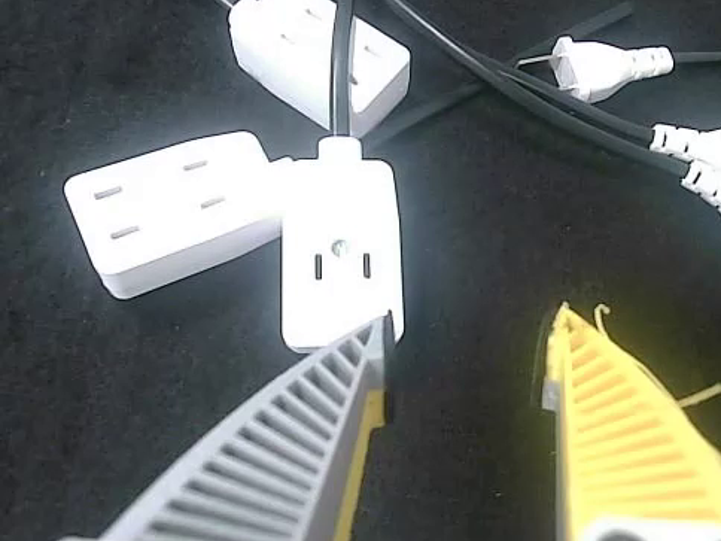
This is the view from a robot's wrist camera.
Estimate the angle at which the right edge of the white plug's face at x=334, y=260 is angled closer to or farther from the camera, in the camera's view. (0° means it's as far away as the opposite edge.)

4° closer to the camera

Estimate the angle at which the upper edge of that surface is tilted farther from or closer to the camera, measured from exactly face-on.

18° farther from the camera

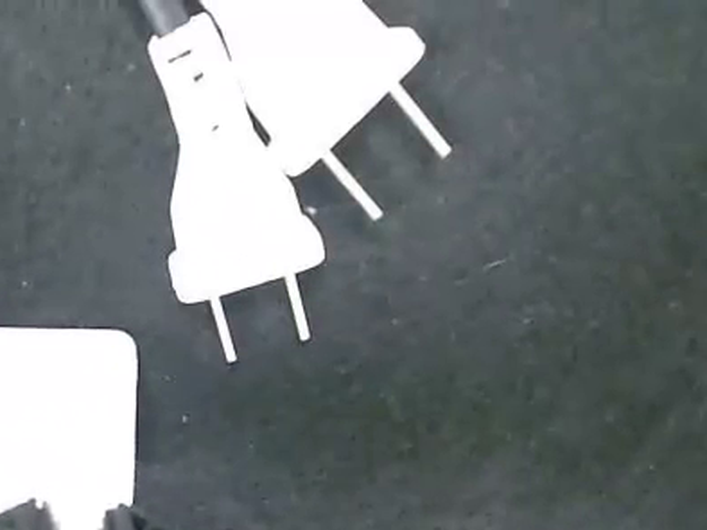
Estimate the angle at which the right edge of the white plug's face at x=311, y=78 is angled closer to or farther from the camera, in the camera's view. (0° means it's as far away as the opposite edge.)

2° farther from the camera

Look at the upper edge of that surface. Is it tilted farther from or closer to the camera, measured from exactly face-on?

Closer to the camera

